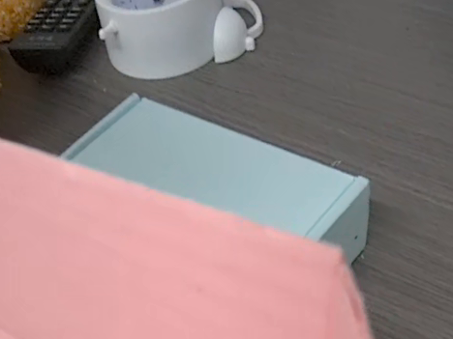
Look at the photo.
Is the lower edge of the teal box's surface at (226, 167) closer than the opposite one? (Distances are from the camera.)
Yes.
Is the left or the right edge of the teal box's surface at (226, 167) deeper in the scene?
Left.
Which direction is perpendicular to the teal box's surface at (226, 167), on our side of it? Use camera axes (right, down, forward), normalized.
(-0.15, -0.79, -0.59)
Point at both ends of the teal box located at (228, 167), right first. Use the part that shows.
(373, 220) and (71, 109)
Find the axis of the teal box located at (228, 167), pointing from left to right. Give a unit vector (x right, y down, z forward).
(0.80, 0.25, -0.55)
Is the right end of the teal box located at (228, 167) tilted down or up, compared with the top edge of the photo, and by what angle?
20° down.
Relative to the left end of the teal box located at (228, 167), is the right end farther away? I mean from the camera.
No.
